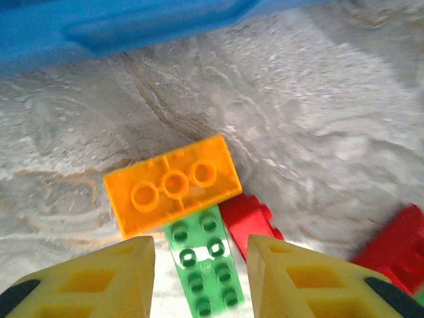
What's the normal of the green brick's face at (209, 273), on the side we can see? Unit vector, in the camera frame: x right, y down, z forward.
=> (0.17, 0.18, -0.97)
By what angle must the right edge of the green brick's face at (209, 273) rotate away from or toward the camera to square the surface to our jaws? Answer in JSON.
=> {"turn": "toward", "degrees": 7}
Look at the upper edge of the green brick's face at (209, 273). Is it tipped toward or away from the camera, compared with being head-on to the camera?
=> toward
